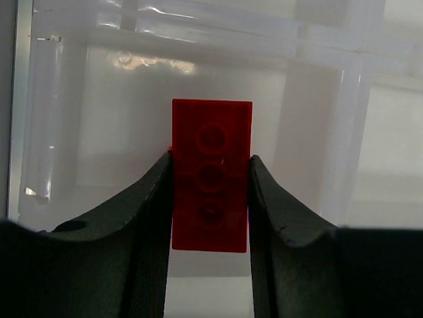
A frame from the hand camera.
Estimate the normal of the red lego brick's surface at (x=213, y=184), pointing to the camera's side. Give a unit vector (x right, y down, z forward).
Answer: [0.00, 0.15, -0.99]
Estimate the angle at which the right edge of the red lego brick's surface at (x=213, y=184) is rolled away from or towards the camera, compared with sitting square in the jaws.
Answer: away by 3 degrees
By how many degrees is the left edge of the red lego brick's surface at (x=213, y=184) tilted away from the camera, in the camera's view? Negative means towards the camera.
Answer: 0
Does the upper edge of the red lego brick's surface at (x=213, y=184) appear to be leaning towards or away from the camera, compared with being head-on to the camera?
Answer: towards
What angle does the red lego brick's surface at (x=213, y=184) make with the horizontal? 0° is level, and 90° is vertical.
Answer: 12 degrees
